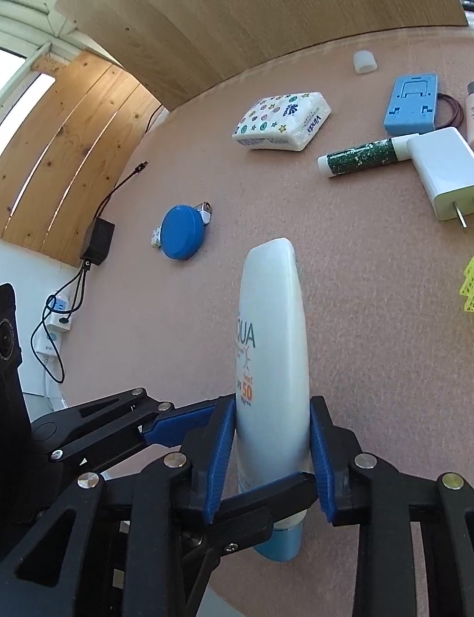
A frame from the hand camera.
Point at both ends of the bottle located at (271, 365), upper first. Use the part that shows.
(271, 238) and (271, 492)

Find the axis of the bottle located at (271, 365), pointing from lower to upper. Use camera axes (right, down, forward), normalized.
x=0.01, y=-0.99, z=0.14

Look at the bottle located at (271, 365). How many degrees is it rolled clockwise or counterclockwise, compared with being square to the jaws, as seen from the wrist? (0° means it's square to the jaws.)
0°

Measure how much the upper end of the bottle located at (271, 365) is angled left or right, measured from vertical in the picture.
0°

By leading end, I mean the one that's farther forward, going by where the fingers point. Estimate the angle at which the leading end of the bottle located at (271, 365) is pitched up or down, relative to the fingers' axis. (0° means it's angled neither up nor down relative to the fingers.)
Up by 71°

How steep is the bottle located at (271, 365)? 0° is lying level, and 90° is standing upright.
10°

